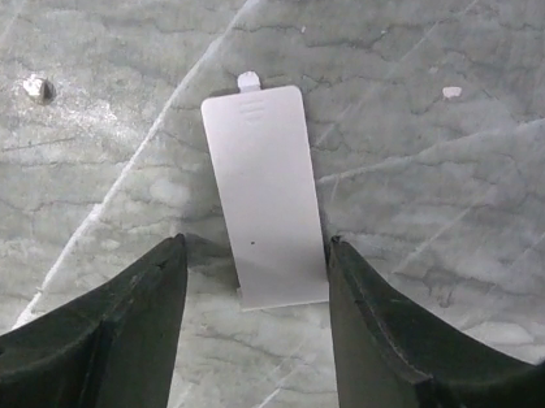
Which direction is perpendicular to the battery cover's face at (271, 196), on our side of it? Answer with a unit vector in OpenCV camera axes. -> (-0.03, 0.46, -0.89)
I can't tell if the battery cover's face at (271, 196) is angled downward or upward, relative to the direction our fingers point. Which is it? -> upward
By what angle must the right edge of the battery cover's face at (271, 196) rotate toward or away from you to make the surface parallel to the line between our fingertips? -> turn it 1 degree away from me
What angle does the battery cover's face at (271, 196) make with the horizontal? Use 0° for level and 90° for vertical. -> 1 degree
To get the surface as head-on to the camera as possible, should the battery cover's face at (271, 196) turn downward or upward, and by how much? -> turn it 27 degrees upward
